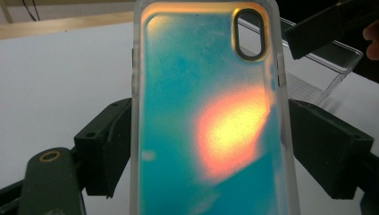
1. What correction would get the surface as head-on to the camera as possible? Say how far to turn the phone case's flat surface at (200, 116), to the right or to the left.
Turn it to the left by 5 degrees.
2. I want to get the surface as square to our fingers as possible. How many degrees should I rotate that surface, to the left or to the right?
Turn it to the left by 2 degrees.
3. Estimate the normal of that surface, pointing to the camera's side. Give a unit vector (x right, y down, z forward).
(0.02, -0.12, -0.99)
